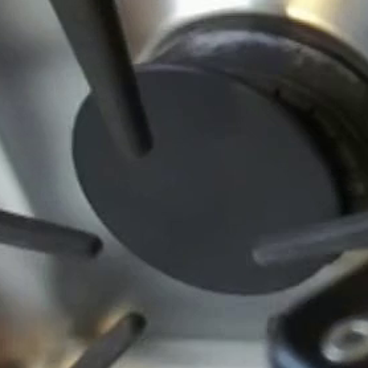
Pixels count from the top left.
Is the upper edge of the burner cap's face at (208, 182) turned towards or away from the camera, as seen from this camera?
Towards

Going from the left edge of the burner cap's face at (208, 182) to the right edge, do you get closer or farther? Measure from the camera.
Closer

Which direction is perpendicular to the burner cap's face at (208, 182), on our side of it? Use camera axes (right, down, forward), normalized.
[-0.50, 0.56, -0.67]

